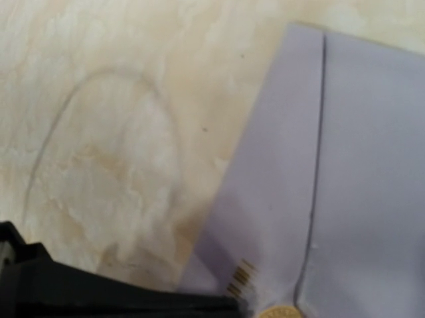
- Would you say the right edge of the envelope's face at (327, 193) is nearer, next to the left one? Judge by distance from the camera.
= yes
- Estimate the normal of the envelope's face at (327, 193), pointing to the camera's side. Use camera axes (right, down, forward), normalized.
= (-0.57, -0.11, -0.81)
